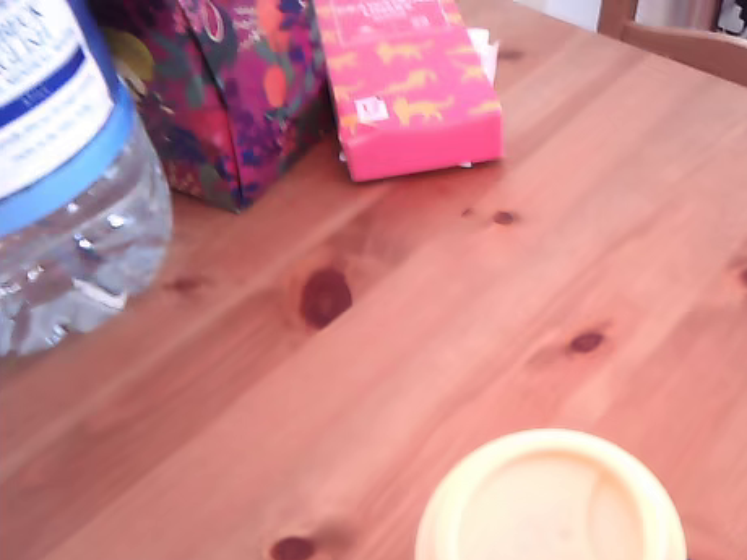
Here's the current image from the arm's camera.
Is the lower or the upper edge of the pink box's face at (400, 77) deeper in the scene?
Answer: Upper
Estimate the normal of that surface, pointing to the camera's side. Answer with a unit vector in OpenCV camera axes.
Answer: (-0.15, -0.70, -0.70)
